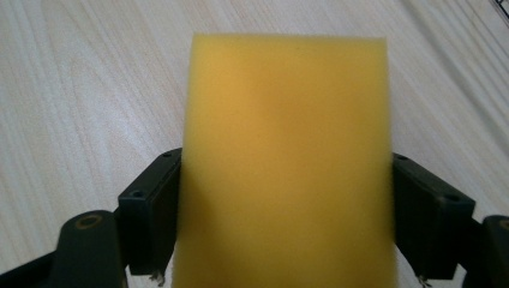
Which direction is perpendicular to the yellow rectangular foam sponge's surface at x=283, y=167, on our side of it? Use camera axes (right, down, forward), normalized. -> x=0.00, y=-0.12, z=-0.99
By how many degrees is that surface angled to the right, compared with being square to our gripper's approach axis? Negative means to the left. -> 0
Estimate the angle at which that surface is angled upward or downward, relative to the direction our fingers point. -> upward by 25°
